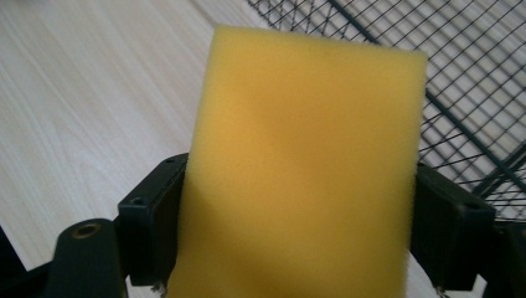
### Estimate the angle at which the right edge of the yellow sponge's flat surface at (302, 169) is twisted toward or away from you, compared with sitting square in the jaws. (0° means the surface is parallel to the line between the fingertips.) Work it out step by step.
Normal (right, down, forward): x=-0.03, y=-0.07, z=-1.00
Line between the fingertips: x=1.00, y=0.01, z=0.01
Result: Toward by 2°.

